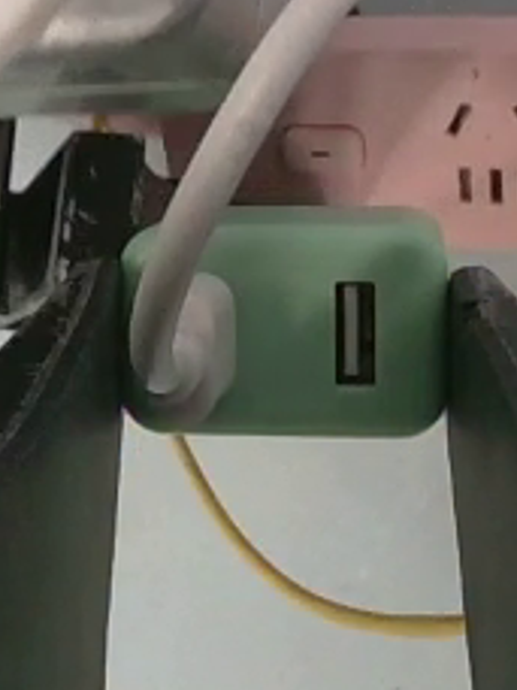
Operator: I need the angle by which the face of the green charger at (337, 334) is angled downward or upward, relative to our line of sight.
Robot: 3° down
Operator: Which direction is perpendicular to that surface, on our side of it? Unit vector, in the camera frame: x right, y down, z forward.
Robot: x=-0.04, y=0.06, z=-1.00
